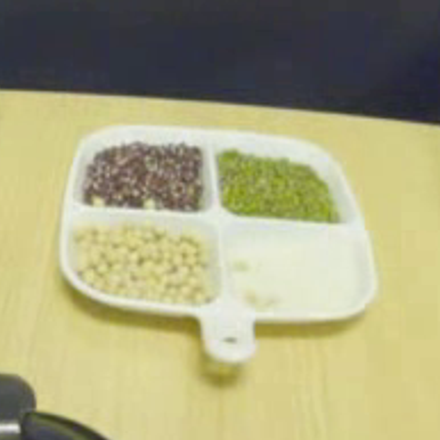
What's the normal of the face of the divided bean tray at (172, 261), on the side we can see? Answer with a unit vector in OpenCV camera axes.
[0.16, -0.74, -0.65]

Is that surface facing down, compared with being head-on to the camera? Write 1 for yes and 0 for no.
0

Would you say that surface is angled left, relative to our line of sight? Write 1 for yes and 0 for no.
0

